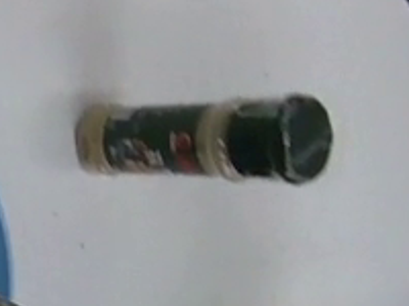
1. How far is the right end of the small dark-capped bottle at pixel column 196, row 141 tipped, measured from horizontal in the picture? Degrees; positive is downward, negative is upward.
1
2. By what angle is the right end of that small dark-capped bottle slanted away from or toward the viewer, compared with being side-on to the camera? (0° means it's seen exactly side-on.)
Toward by 35 degrees.
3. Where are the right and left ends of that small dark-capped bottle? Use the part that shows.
column 332, row 142 and column 76, row 140
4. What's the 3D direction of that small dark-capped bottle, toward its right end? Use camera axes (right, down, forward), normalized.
x=0.83, y=0.03, z=-0.56
